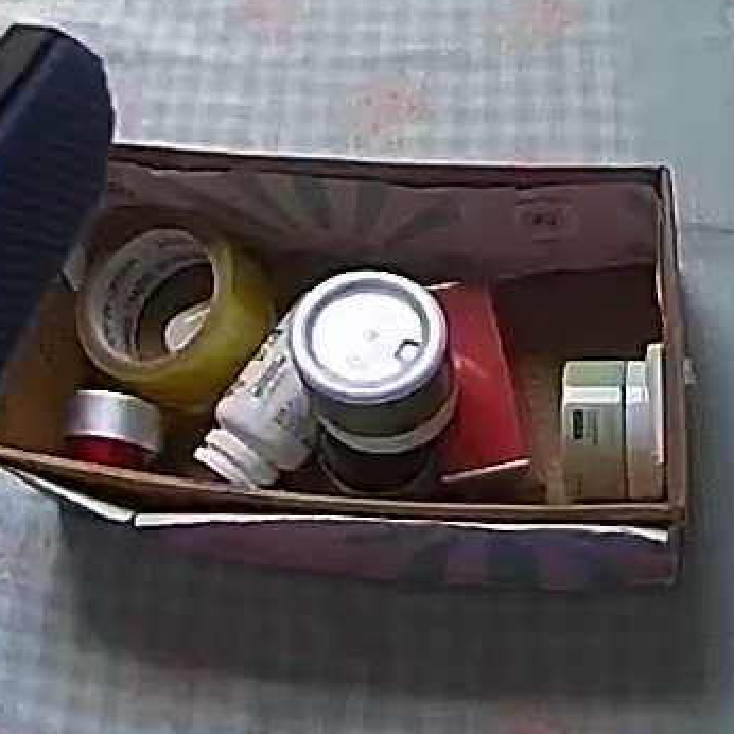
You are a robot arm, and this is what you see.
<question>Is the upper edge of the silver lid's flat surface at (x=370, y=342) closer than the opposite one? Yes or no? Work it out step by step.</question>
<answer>Normal (right, down, forward): x=-0.20, y=-0.42, z=-0.88
Result: no</answer>
